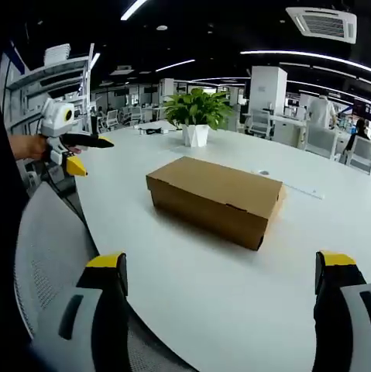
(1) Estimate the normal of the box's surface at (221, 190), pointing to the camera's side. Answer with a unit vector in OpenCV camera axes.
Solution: (-0.07, -0.86, -0.51)
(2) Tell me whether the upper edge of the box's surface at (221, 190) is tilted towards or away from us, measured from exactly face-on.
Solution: Away
